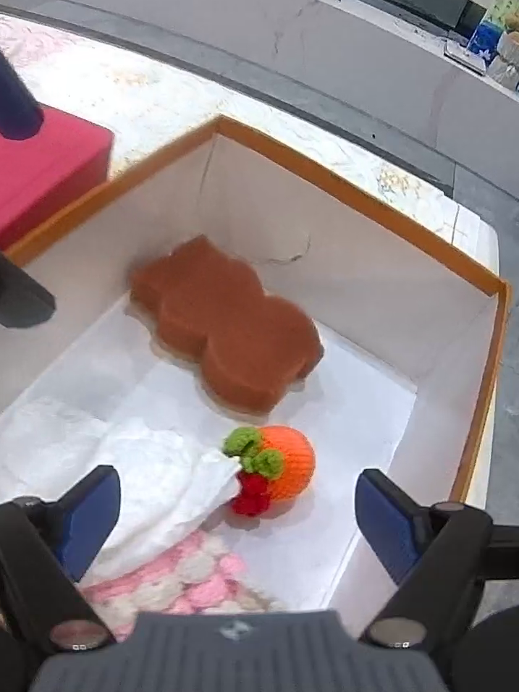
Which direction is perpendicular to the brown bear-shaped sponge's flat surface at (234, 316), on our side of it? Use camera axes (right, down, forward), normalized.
[0.23, -0.57, -0.79]

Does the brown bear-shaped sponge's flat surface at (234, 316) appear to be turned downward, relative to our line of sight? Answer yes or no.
no

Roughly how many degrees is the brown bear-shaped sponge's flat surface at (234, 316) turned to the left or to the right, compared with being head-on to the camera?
right by 14°

